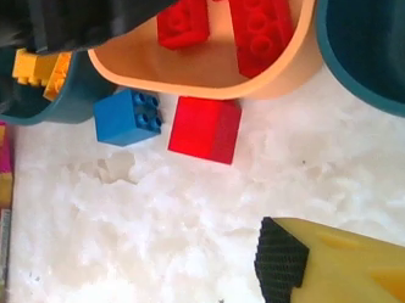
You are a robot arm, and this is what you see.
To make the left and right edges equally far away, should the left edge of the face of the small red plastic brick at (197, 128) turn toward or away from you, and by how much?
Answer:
Turn it toward me by 30 degrees.
